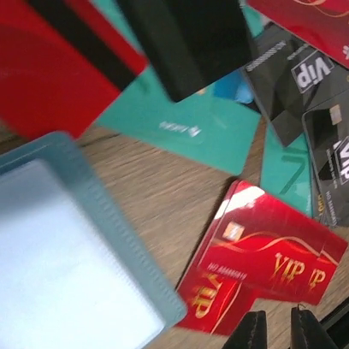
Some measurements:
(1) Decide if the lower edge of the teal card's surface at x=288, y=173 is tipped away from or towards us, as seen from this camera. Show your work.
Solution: Normal (right, down, forward): [0.37, 0.15, -0.92]
Result: away
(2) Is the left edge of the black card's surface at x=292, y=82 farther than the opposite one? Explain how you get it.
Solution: Normal (right, down, forward): [0.36, 0.17, -0.92]
Result: no
